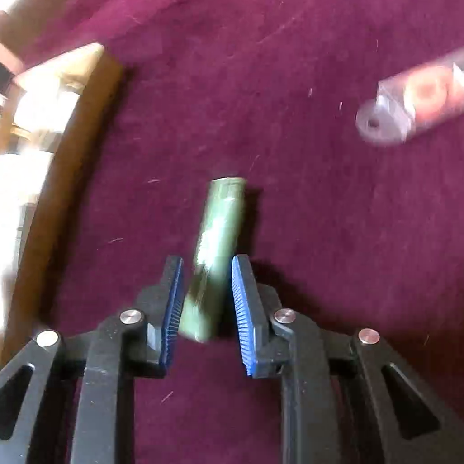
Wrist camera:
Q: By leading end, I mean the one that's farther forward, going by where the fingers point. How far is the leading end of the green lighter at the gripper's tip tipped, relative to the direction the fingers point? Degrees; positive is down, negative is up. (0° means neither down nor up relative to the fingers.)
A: -55
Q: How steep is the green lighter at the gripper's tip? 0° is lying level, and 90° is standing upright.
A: 2°
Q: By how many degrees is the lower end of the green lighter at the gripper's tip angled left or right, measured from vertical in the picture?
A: left by 12°
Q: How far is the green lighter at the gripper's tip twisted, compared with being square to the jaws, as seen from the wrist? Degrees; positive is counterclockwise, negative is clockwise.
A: -14
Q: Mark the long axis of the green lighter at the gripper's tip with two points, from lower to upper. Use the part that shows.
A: (196, 342) and (231, 176)
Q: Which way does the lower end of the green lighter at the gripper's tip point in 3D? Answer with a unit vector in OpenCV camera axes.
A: (-0.18, 0.96, -0.21)
